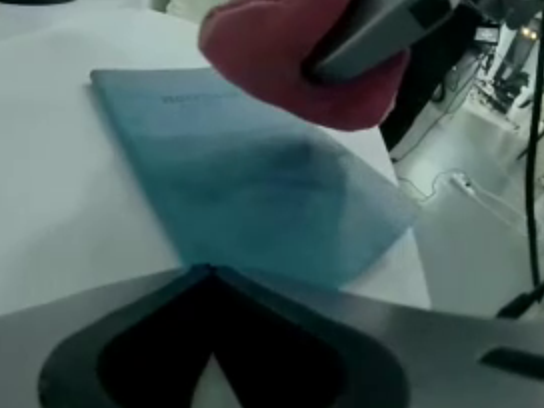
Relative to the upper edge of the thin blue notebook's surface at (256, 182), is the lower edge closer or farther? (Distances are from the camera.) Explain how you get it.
Normal (right, down, forward): (0.34, -0.66, -0.67)
Result: closer
